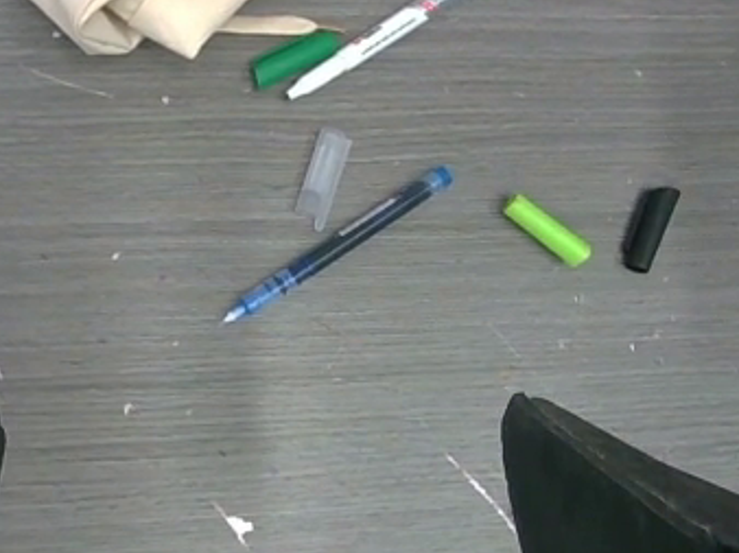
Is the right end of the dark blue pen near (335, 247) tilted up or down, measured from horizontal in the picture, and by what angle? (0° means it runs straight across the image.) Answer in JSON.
{"direction": "up", "degrees": 34}
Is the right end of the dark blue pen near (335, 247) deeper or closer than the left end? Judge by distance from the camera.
Deeper
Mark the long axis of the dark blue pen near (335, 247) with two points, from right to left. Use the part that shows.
(450, 170) and (223, 321)
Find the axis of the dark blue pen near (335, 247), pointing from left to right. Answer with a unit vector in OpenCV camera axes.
x=0.80, y=-0.54, z=0.26
